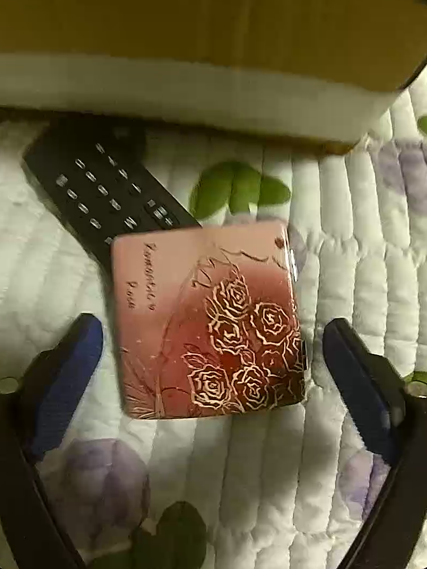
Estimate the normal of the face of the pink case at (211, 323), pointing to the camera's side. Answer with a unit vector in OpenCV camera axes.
(-0.05, -0.02, -1.00)
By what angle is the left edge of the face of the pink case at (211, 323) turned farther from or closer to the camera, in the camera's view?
3 degrees farther.
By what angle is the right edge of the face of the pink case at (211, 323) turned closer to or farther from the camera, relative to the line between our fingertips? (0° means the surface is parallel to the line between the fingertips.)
3 degrees closer.
